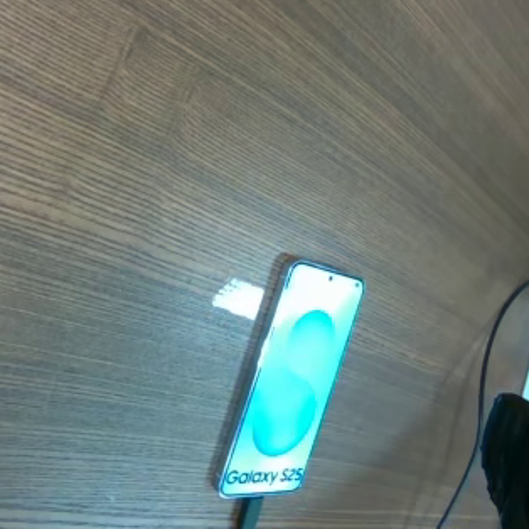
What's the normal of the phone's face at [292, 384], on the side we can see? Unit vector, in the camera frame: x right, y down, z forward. [0.62, 0.23, -0.75]
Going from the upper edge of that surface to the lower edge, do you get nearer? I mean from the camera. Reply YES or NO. NO
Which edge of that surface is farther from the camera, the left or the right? the right edge
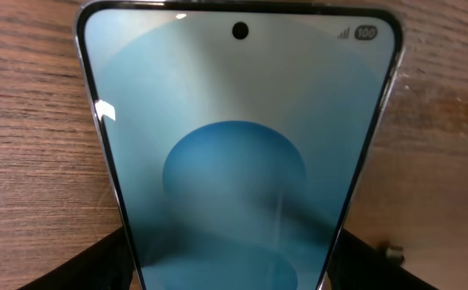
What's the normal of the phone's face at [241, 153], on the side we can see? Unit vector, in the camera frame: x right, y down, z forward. [0.06, 0.42, -0.90]
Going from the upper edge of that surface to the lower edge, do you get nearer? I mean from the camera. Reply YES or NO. NO
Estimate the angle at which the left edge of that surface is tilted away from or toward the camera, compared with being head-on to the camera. 6° toward the camera
